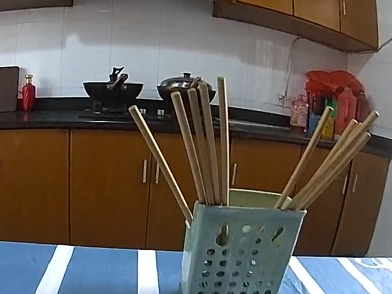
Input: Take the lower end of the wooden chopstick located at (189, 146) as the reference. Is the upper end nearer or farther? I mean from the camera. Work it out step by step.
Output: Ends: upper (174, 91); lower (203, 201)
Axis, lower to upper (right, down, forward): x=-0.20, y=-0.84, z=-0.50
Result: Nearer
